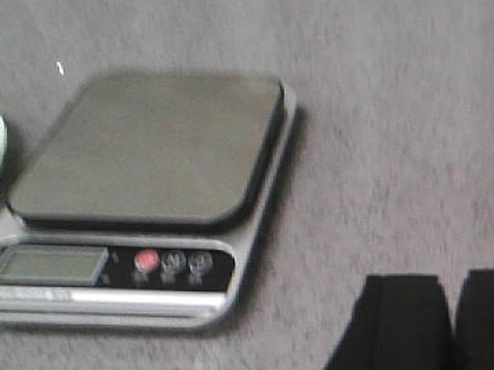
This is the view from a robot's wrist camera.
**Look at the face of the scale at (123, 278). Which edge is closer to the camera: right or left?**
Right

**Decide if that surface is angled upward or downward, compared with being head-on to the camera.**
Up

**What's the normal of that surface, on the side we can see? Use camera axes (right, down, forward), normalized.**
(-0.18, -0.63, -0.76)

